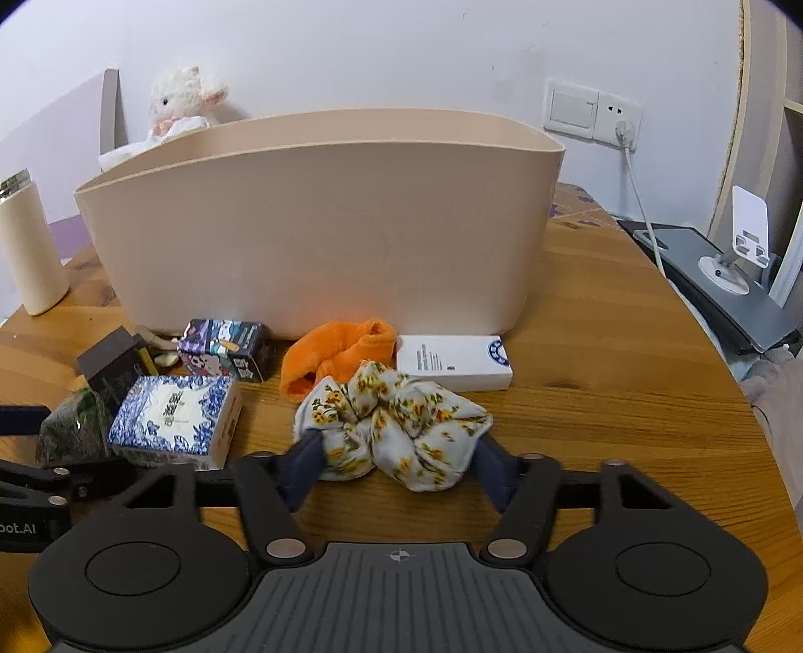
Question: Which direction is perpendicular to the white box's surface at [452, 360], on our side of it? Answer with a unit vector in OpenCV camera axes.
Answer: (0.04, -0.78, -0.63)

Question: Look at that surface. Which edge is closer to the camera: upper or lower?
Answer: Lower

